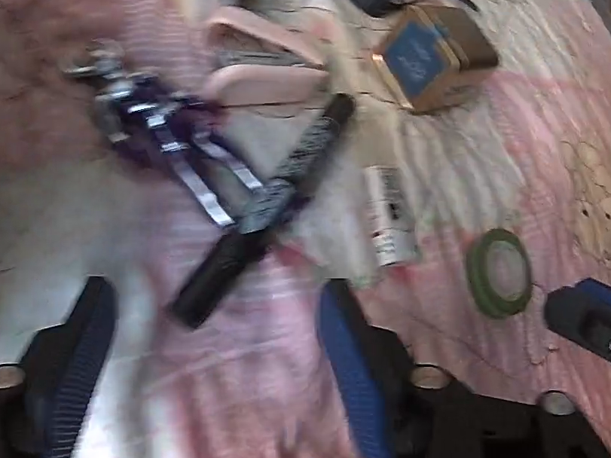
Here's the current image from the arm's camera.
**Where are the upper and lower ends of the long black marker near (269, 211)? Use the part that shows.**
(353, 98) and (180, 320)

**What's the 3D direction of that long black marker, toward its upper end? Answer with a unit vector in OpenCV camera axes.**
(0.47, -0.68, 0.57)

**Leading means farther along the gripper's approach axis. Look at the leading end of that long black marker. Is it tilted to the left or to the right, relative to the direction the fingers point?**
right

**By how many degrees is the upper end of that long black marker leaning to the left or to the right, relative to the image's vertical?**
38 degrees right

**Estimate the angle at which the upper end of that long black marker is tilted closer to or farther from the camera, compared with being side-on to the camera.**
37 degrees farther

